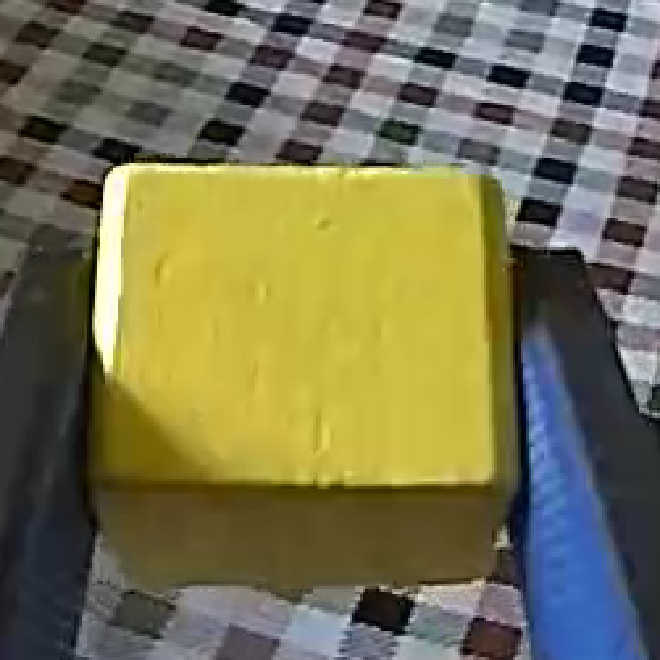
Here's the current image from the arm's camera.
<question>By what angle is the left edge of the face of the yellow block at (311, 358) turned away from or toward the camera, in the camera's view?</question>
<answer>Toward the camera by 1°.</answer>
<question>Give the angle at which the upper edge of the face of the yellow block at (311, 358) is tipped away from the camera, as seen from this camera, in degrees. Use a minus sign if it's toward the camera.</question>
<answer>19</answer>
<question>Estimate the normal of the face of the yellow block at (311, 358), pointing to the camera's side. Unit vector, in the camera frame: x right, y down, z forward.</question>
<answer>x=0.02, y=-0.34, z=-0.94</answer>
